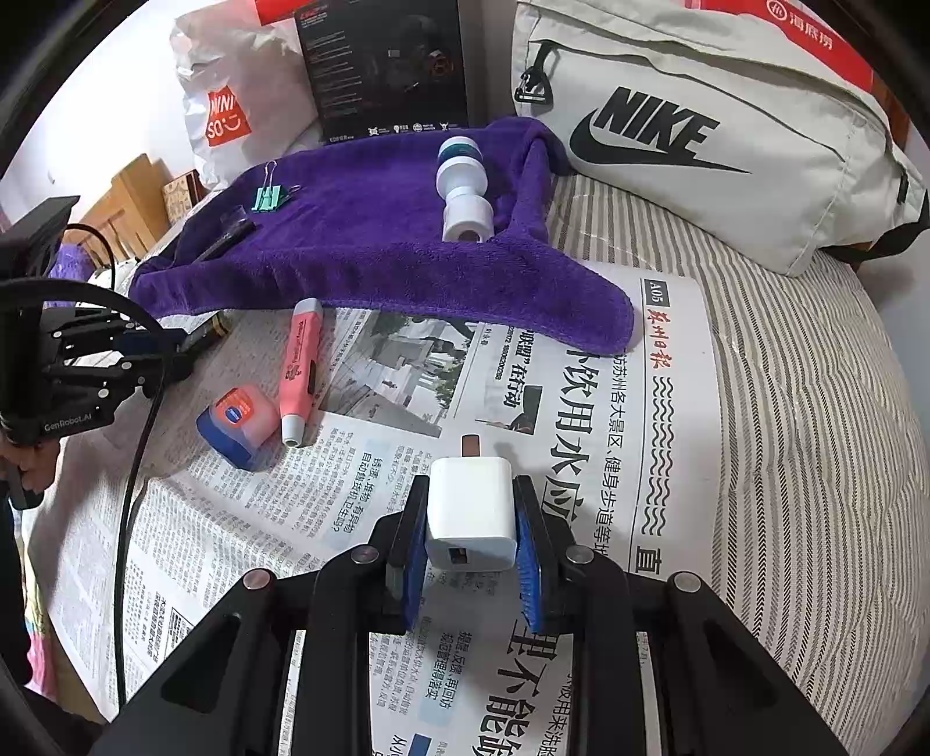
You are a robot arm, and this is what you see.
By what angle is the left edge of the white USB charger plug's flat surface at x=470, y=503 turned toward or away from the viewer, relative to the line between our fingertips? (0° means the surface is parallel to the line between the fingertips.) 6° away
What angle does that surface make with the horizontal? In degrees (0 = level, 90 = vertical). 10°
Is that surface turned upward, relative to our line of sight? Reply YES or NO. YES
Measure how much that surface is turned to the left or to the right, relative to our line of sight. 6° left
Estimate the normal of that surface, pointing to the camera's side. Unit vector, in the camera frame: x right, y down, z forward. (-0.11, -0.71, -0.69)
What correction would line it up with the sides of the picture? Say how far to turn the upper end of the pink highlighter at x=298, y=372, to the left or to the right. Turn it 6° left
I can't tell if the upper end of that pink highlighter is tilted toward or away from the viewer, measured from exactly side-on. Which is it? Away
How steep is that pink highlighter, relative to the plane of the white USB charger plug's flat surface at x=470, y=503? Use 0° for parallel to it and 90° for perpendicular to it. 12°
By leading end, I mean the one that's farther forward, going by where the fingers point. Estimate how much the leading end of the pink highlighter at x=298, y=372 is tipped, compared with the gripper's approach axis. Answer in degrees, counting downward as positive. -43
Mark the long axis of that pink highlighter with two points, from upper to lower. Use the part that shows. x=309, y=297 and x=292, y=447
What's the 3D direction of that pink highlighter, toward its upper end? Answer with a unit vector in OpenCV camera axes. (-0.18, -0.81, 0.56)
